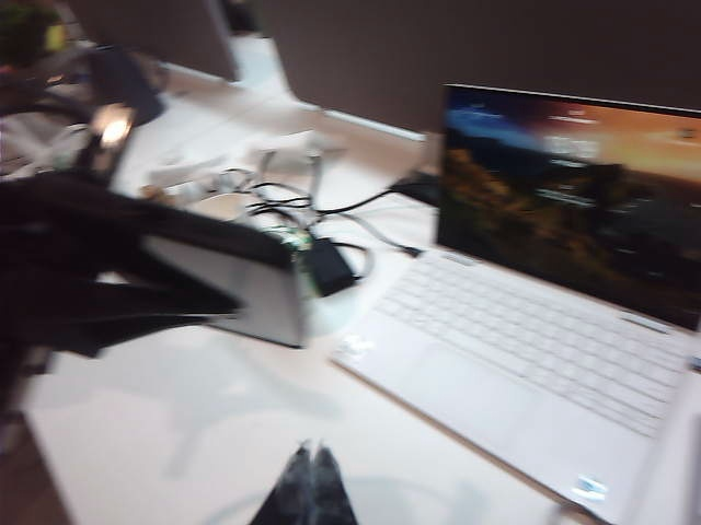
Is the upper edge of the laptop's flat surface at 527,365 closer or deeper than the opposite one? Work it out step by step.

Normal (right, down, forward): (-0.22, -0.75, -0.63)
Result: deeper

